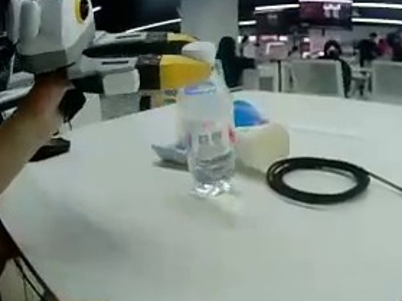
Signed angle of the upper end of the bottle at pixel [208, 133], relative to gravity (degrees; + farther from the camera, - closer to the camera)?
-6
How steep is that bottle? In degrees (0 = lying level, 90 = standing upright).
83°.
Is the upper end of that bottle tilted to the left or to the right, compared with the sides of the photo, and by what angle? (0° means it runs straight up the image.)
Left by 6°.
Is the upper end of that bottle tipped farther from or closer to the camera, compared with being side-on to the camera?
Closer.
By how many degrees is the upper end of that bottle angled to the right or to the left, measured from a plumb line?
Left by 3°.
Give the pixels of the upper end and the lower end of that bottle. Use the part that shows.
[201, 72] and [215, 195]
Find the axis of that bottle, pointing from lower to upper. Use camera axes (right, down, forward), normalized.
[-0.12, -0.91, -0.40]
